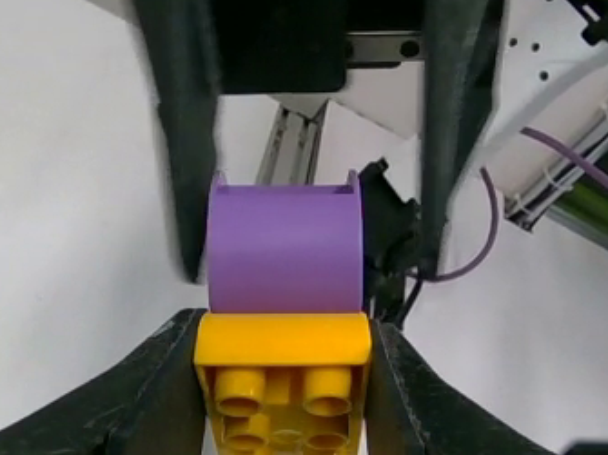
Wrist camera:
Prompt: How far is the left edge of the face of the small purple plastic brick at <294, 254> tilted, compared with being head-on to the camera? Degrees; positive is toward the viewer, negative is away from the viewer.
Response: -3

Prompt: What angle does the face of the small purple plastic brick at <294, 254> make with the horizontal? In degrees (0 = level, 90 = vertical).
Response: 39 degrees.

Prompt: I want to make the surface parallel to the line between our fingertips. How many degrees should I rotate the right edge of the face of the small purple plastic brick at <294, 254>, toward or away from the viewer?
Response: Turn it away from the viewer by 1 degree.

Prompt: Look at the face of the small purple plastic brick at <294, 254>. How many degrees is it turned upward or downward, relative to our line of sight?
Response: Upward by 15 degrees.

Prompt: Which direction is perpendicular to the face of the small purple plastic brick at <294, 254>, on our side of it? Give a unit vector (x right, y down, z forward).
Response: x=-0.04, y=-0.30, z=-0.95

